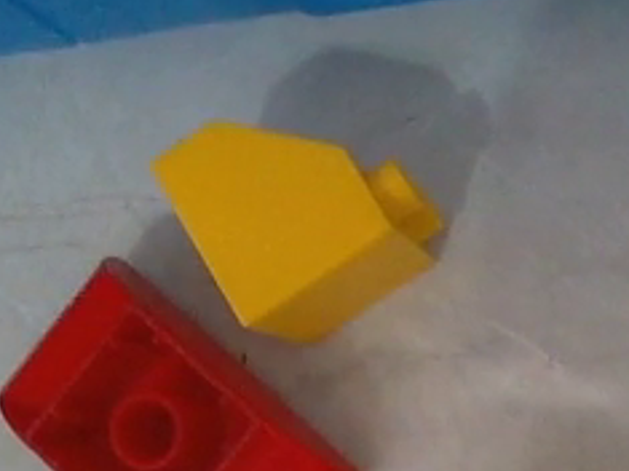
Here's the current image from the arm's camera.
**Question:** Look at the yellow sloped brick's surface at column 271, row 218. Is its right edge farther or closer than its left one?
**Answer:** Closer.

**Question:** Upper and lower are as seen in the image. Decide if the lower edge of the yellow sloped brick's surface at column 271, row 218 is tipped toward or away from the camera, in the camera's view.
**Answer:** Toward the camera.

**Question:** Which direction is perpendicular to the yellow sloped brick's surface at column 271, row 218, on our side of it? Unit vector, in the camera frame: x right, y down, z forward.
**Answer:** [-0.31, -0.20, -0.93]

